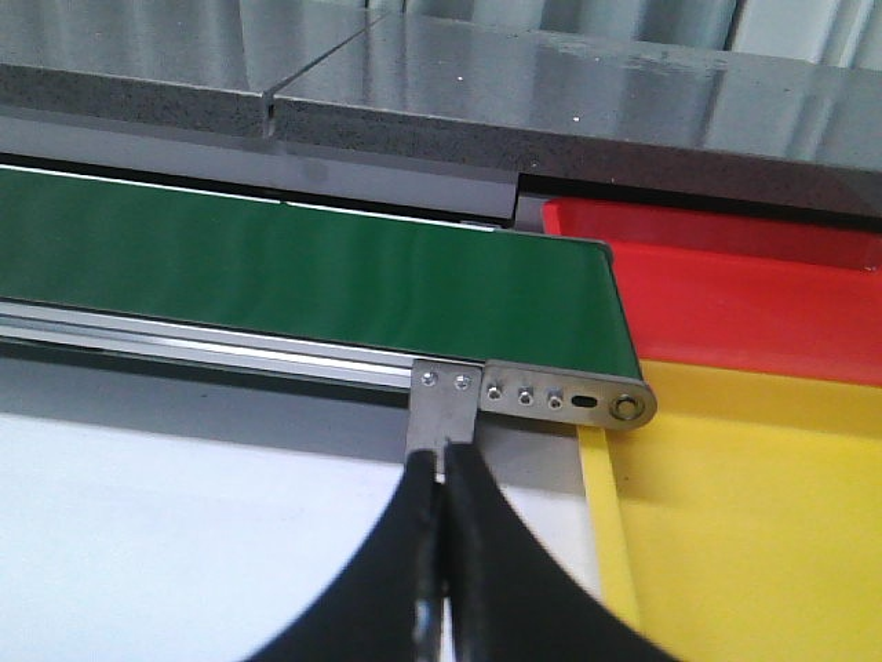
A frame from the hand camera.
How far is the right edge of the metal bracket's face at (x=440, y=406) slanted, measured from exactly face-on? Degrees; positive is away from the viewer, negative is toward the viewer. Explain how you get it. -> Normal (right, down, forward): (-0.08, 0.51, -0.86)
Result: -6
